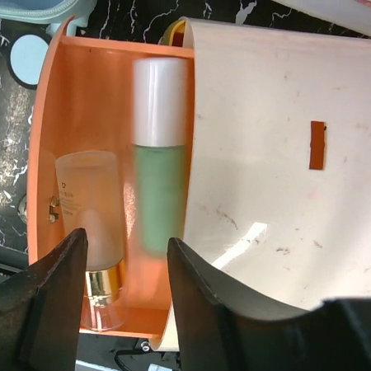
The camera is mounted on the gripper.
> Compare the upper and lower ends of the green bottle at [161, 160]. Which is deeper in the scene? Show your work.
Ends: lower [162, 256]; upper [160, 57]
Axis, upper to lower (right, down, forward): x=-0.01, y=0.96, z=0.26
Result: The lower end
